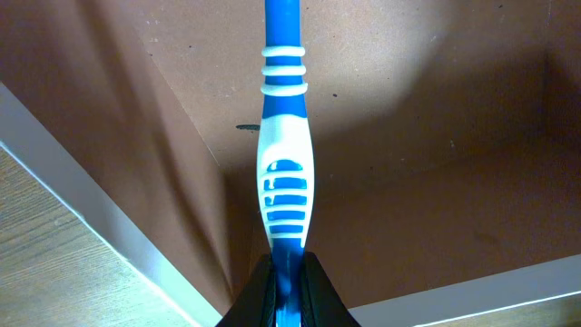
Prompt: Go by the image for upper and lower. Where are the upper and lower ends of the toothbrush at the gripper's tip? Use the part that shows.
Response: (283, 0) and (288, 326)

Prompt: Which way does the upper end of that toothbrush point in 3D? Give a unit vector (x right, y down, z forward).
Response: [-0.01, -0.98, -0.19]

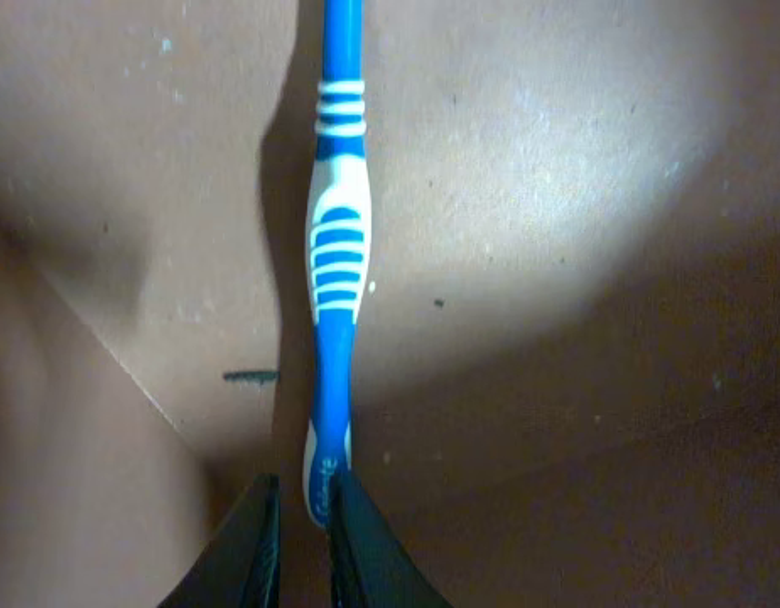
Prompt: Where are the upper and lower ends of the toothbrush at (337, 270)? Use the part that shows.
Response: (342, 0) and (332, 526)

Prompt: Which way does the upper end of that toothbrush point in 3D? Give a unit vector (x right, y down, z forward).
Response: [0.06, -0.92, -0.39]

